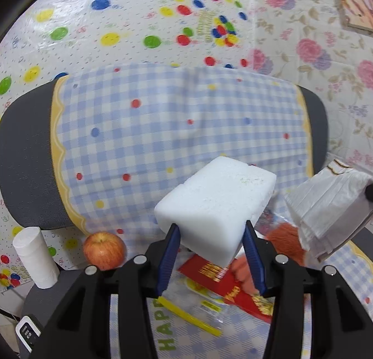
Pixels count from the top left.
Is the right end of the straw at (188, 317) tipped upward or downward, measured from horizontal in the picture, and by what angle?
down by 30°
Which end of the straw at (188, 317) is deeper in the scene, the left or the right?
left
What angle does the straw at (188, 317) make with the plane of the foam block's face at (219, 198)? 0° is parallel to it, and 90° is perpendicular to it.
4°
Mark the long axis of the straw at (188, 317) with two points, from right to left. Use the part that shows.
(221, 334) and (157, 297)
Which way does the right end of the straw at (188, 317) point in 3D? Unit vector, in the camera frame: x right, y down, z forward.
x=0.80, y=0.28, z=-0.53
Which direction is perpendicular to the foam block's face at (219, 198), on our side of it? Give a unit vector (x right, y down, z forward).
x=-0.04, y=-0.80, z=-0.60
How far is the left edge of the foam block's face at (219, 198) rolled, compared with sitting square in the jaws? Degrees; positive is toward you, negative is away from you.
2
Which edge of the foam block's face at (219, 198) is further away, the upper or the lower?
upper
